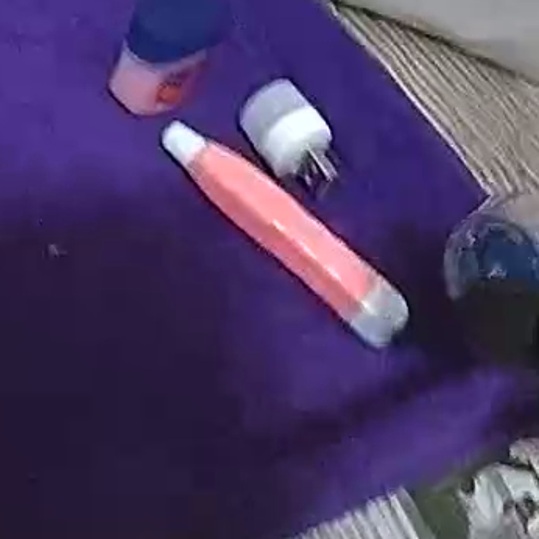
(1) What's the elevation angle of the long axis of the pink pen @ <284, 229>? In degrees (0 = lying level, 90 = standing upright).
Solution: 1°
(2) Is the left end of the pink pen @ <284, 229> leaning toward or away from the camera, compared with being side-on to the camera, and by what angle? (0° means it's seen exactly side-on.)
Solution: away from the camera by 2°
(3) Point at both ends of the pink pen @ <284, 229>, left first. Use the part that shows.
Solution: <163, 131> and <400, 331>
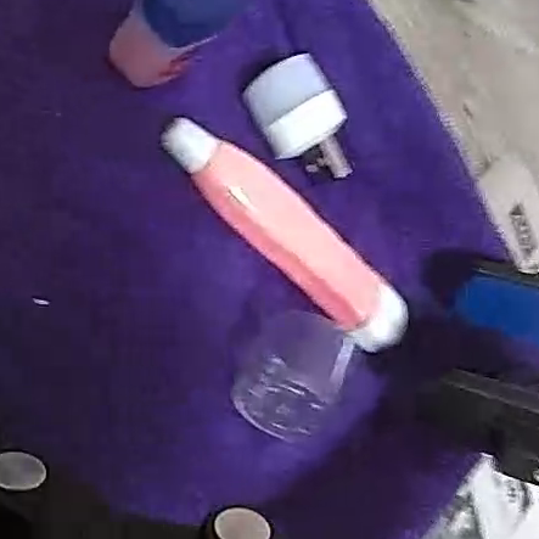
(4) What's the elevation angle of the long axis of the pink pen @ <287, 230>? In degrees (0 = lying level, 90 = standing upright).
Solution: 2°
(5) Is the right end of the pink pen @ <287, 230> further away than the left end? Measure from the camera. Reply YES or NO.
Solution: YES
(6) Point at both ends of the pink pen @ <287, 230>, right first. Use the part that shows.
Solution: <398, 340> and <168, 125>
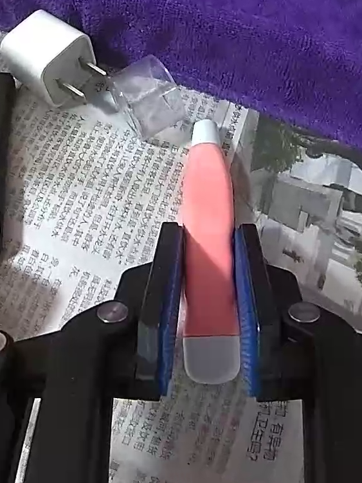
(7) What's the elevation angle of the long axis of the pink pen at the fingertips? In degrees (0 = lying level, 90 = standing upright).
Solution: 5°
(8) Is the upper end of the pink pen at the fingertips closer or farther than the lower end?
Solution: farther
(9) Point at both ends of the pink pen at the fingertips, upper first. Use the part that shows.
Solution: <205, 119> and <213, 383>
